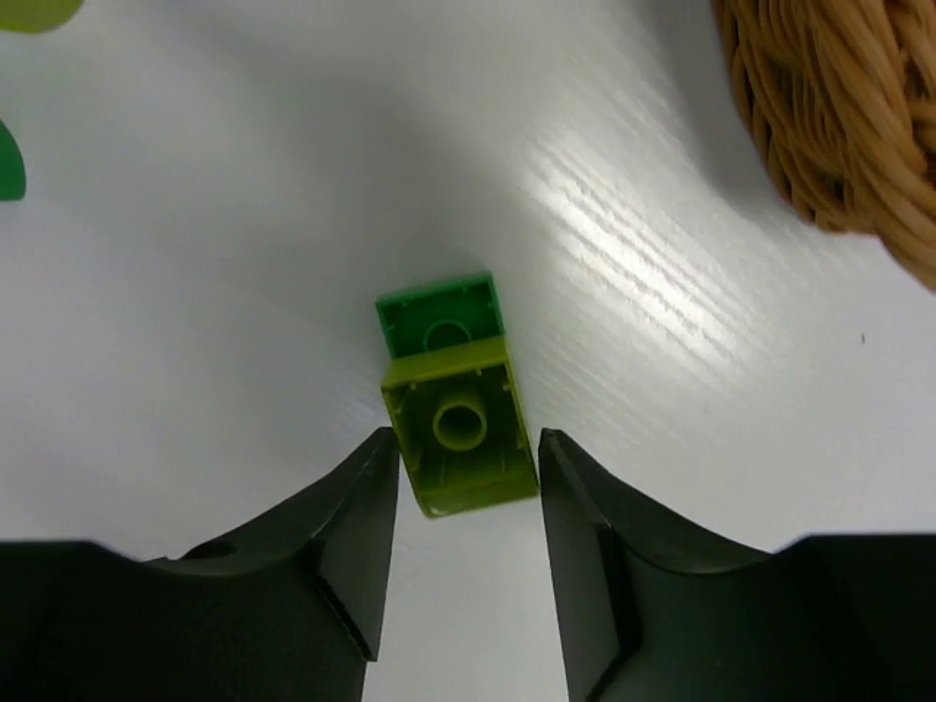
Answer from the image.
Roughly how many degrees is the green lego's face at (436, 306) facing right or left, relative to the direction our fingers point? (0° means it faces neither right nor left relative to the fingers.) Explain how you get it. Normal (right, down, forward): x=-0.01, y=0.29, z=-0.96
Fingers: x=0.00, y=-0.75, z=0.67
Result: 0 deg
